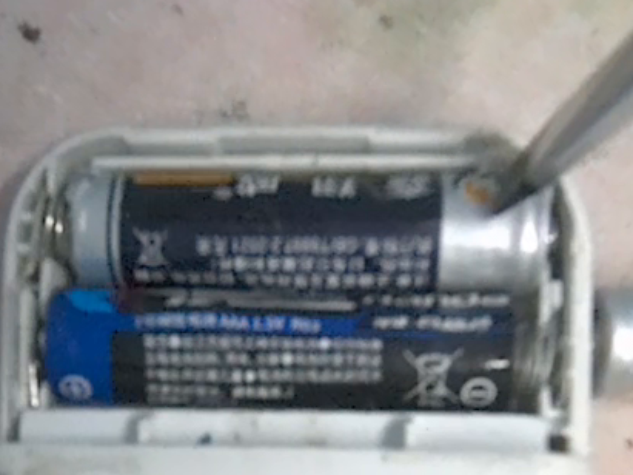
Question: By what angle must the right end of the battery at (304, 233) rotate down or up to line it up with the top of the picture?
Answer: 0°

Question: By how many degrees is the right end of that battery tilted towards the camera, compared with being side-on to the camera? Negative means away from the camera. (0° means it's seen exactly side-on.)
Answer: 2

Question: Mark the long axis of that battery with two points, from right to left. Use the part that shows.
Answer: (553, 234) and (60, 233)

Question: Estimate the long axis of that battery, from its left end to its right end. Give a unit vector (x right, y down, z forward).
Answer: x=1.00, y=0.01, z=-0.02

